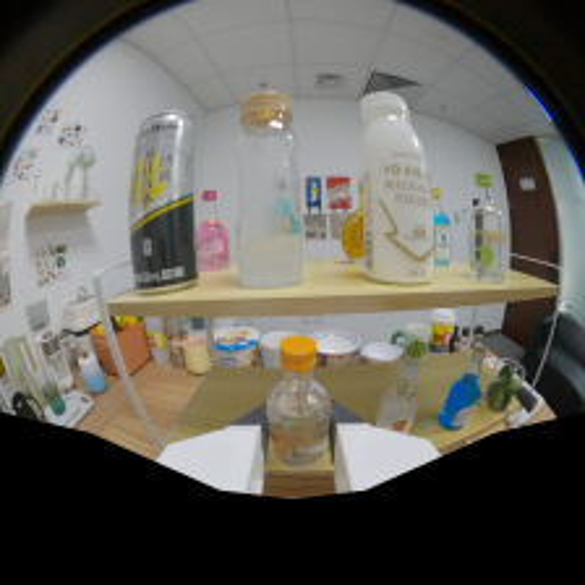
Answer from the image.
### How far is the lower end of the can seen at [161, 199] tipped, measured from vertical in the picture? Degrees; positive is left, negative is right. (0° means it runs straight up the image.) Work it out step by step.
Ends: lower [168, 290]; upper [170, 111]
Result: 1

